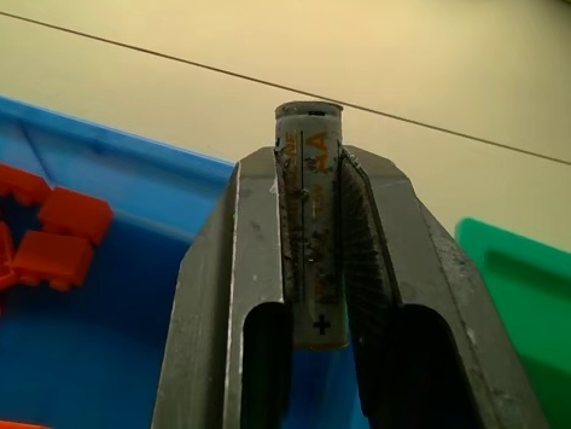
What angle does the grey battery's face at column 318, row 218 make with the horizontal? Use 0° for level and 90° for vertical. 20°
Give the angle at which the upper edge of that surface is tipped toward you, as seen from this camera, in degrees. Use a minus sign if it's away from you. -6
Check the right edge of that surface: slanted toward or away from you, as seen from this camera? Away from me
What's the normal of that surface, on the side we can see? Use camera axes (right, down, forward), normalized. x=0.11, y=-0.11, z=-0.99
